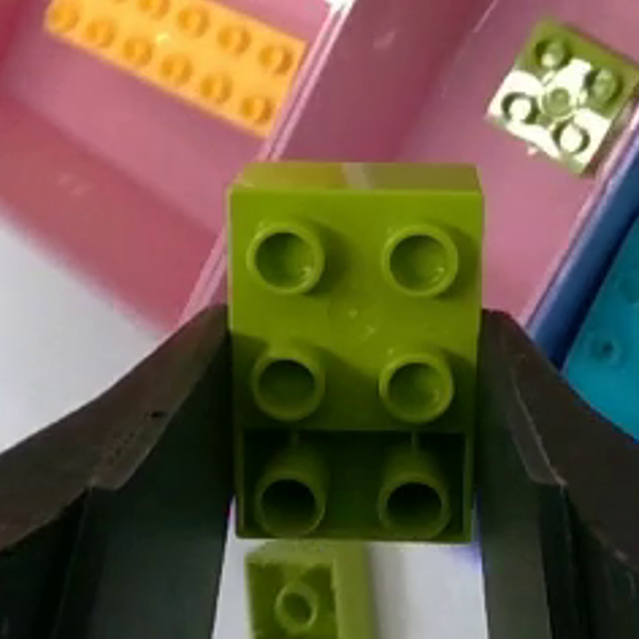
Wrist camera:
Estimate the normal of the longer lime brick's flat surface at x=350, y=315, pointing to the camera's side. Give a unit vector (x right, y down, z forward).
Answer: [-0.10, 0.23, -0.97]
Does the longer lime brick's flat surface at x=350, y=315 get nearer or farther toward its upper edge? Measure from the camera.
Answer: Nearer
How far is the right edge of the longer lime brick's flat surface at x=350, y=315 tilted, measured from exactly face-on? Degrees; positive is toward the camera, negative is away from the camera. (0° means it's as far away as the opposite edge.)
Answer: 4
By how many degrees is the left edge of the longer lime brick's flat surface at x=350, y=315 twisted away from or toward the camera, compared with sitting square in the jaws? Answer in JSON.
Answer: {"direction": "away", "degrees": 1}
